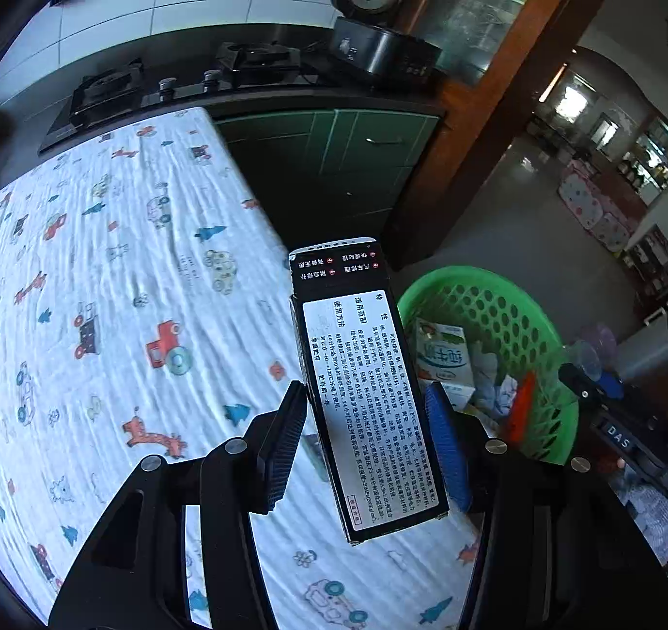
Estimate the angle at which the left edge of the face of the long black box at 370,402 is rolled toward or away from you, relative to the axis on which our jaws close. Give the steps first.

Normal (right, down, forward): x=0.06, y=-0.35, z=-0.93
Line between the fingertips: x=1.00, y=0.01, z=-0.10
Result: 8 deg toward

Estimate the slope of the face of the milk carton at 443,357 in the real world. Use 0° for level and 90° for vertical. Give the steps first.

Normal (right, down, forward): x=0.13, y=-0.82, z=-0.56
Up: x=0.19, y=-0.49, z=-0.85
Result: 25 deg

